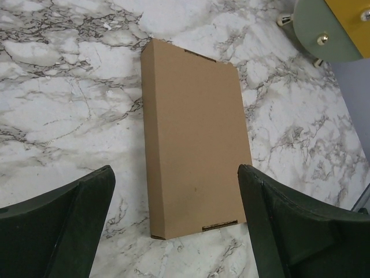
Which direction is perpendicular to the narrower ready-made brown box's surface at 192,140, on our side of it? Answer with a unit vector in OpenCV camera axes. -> (0.56, -0.24, -0.79)
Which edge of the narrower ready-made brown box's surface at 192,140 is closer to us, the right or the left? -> left
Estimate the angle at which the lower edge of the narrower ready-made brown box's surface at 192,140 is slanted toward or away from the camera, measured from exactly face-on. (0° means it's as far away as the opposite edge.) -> toward by 17 degrees
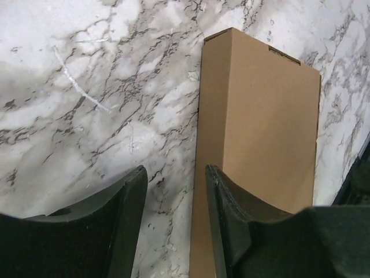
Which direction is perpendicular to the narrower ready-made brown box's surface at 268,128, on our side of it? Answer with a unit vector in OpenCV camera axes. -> (0.57, 0.04, -0.82)
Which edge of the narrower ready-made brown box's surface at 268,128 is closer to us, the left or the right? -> left
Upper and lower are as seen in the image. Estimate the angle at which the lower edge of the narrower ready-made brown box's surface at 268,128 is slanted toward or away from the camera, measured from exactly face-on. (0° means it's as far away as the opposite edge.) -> away by 1 degree
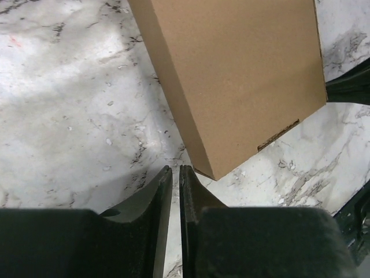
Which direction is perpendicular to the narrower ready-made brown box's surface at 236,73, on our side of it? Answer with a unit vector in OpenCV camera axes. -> (0.46, 0.13, -0.88)
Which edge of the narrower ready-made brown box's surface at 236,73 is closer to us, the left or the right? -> left
